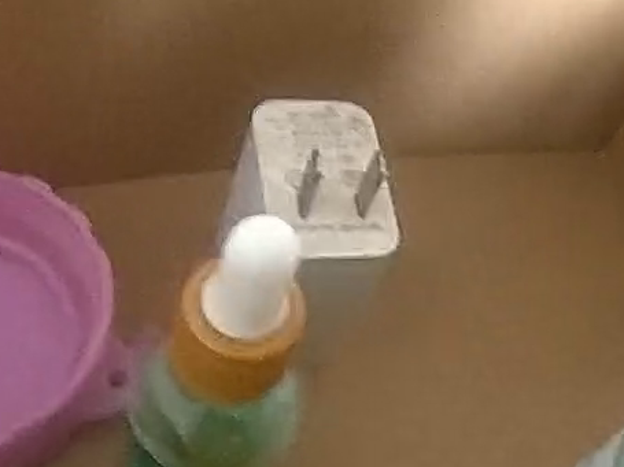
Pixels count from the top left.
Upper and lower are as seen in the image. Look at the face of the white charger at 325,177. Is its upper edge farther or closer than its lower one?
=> farther
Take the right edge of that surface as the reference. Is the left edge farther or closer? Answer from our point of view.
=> closer
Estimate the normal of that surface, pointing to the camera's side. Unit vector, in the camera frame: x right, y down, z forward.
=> [0.23, -0.56, -0.79]
